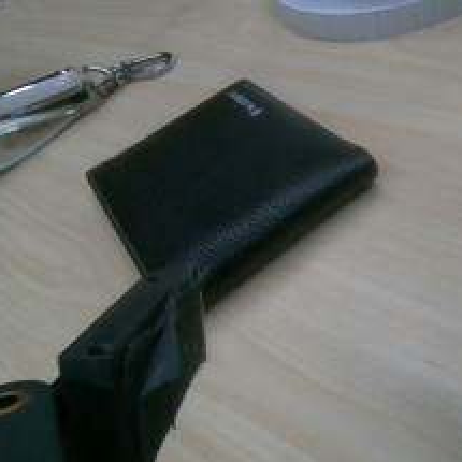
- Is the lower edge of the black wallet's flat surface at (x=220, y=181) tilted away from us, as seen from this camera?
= No.
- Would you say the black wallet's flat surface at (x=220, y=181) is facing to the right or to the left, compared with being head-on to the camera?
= To the left.
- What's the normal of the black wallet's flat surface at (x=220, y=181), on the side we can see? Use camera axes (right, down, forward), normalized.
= (-0.39, -0.62, -0.68)
